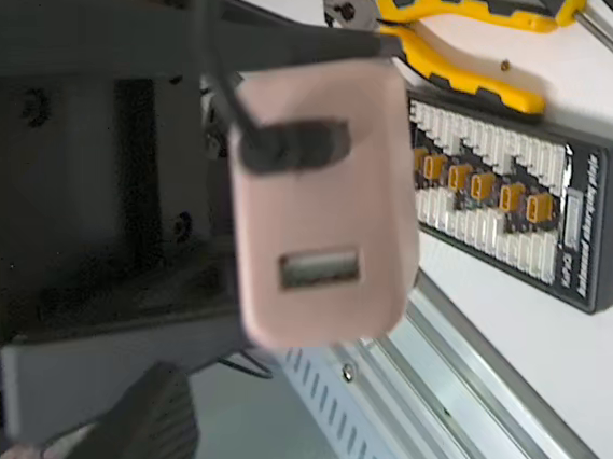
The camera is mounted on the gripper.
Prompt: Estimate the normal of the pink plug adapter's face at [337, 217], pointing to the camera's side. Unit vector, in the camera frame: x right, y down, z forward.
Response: (-0.14, 0.20, -0.97)

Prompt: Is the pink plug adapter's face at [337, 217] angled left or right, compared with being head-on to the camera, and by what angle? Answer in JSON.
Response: {"direction": "left", "degrees": 6}

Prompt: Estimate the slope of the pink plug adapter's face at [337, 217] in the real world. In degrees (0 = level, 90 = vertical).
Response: 48°

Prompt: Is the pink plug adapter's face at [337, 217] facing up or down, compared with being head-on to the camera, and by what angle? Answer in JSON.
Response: {"direction": "down", "degrees": 11}

